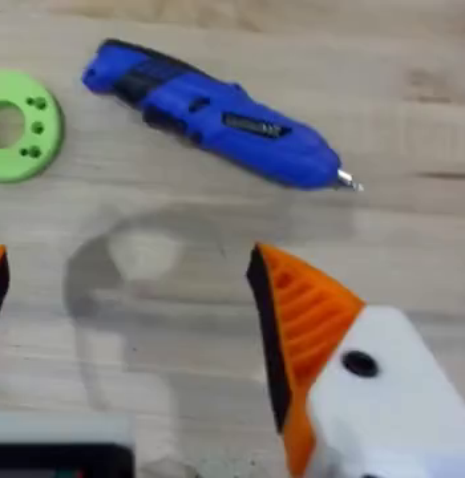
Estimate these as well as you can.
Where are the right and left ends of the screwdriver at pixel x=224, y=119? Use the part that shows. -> x=362, y=190 and x=92, y=52
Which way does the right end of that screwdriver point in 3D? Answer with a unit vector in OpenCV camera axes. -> [0.87, 0.48, 0.12]
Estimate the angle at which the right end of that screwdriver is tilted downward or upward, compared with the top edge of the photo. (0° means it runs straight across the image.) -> 27 deg down
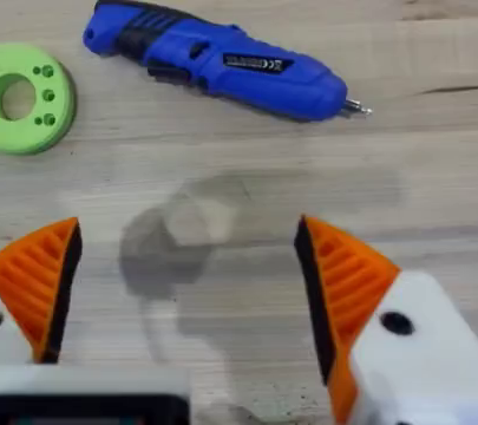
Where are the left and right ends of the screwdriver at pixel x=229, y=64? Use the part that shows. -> x=86, y=19 and x=372, y=110
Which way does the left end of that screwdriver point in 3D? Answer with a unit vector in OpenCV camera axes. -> [-0.94, -0.33, -0.05]
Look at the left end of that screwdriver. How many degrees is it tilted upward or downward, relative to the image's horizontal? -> 18 deg up
